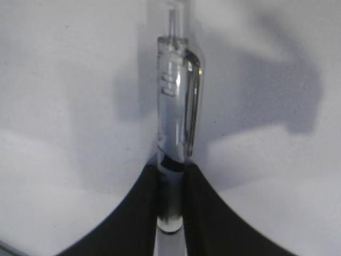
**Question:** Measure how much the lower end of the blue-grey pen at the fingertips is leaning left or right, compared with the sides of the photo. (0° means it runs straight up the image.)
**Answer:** 2 degrees left

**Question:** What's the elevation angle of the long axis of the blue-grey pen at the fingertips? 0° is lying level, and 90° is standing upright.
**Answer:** 5 degrees

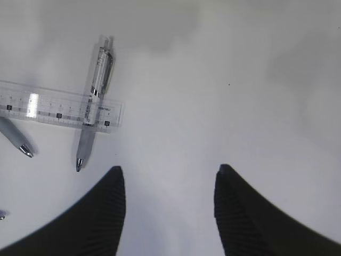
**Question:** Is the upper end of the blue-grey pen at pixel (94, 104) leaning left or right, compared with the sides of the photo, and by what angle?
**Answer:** 13 degrees right

